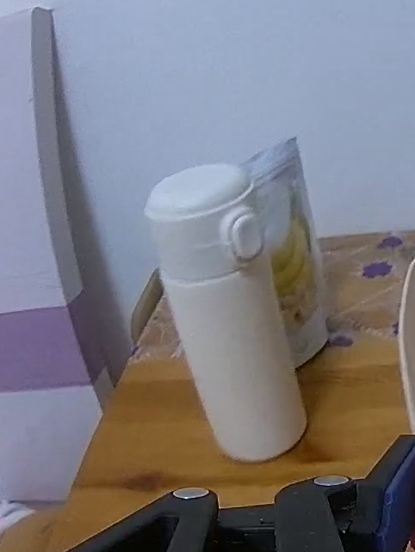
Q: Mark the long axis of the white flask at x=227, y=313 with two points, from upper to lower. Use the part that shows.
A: x=190, y=168 and x=274, y=456
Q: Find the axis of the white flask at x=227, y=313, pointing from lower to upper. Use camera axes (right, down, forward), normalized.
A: [-0.25, -0.85, -0.46]
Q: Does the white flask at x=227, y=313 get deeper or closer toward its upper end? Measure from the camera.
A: Closer
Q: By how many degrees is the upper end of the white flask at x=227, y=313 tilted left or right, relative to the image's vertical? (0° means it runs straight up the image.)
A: Left by 16°
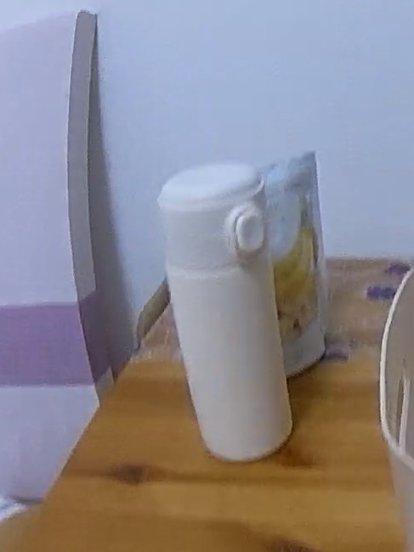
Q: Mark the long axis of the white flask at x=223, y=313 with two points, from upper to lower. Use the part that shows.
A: x=209, y=165 and x=250, y=460
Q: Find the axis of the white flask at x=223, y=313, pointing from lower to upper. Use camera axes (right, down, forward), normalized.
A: [-0.14, -0.89, -0.43]
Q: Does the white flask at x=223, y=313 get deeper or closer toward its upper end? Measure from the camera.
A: Closer
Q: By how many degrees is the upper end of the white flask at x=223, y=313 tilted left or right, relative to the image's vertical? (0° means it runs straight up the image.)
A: Left by 8°
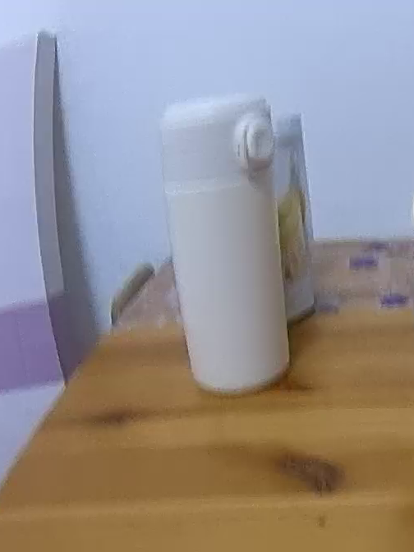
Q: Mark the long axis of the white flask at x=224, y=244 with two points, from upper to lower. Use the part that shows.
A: x=216, y=97 and x=241, y=393
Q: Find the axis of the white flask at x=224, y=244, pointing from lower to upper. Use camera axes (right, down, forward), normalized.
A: [-0.13, -0.92, -0.36]
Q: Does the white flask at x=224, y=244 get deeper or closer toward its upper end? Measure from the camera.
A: Closer
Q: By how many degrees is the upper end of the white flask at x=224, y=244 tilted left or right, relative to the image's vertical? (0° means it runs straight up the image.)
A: Left by 5°
